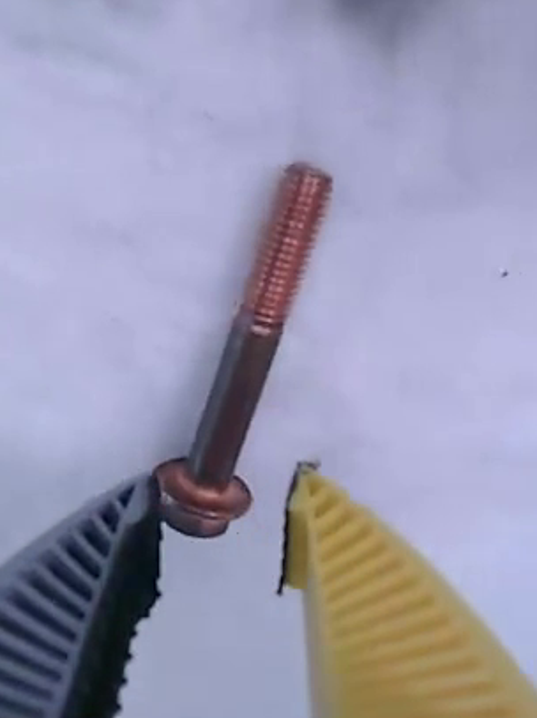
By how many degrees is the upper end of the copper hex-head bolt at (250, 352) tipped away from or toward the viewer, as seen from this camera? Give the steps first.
Ends: upper (315, 167); lower (187, 534)
Axis, lower to upper (right, down, forward): (0.32, -0.90, -0.28)
Result: Toward by 17°.
